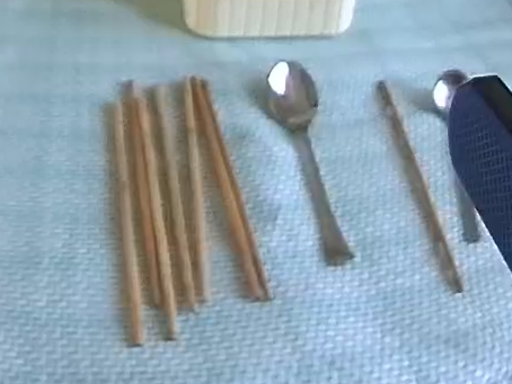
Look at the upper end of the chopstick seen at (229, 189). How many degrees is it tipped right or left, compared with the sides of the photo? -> Left by 16 degrees
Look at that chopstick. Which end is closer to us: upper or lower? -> The lower end
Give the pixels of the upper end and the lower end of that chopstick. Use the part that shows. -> (197, 75) and (262, 301)
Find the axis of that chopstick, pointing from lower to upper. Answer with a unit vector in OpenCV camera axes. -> (-0.23, -0.69, 0.69)
